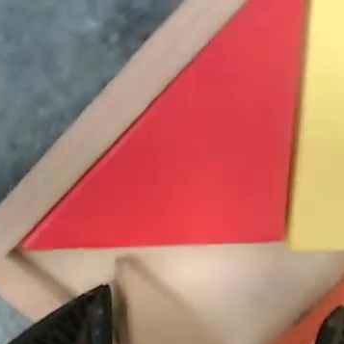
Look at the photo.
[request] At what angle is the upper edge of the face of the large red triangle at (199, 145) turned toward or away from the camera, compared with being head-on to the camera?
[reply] Toward by 7 degrees
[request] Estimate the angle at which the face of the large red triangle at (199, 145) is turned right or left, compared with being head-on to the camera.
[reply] Right by 10 degrees
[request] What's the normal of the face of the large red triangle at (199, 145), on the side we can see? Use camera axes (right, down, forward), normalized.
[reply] x=0.12, y=0.17, z=-0.98
